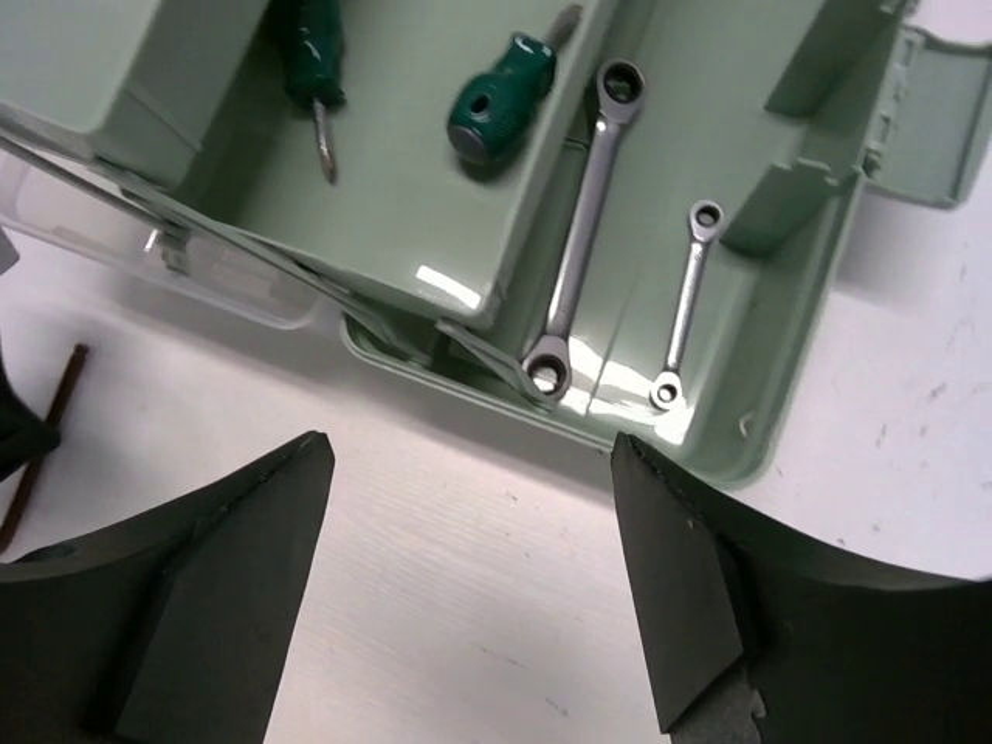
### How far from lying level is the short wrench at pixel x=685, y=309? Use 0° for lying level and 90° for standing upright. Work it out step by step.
Ends: upper x=709, y=201; lower x=661, y=411
Axis, lower to upper (right, down, forward): (0.26, -0.96, 0.13)
Up: (-0.11, -0.17, -0.98)
Result: 1°

